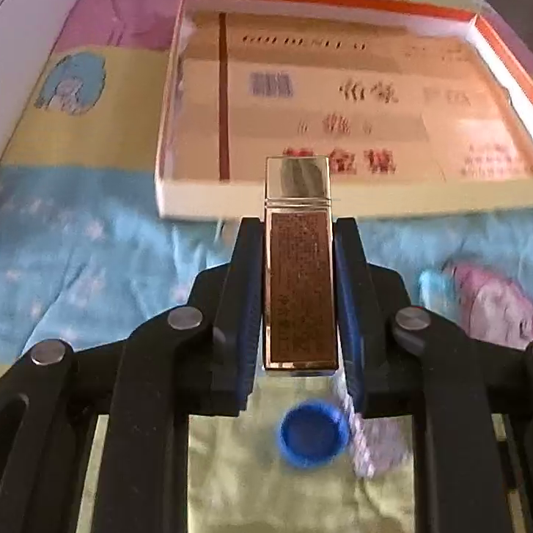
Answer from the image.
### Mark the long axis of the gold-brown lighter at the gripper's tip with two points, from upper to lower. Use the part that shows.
(x=299, y=156) and (x=298, y=373)

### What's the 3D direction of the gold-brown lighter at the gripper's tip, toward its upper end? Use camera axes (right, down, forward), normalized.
(0.04, -0.93, 0.36)

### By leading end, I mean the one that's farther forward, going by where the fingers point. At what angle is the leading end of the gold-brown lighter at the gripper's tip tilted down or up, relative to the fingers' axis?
34° up

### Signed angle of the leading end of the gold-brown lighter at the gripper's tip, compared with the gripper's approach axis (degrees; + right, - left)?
0

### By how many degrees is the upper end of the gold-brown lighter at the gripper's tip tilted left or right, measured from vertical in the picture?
0°

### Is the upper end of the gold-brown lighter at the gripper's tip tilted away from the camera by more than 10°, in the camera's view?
yes

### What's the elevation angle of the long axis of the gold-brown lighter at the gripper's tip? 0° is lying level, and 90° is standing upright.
7°

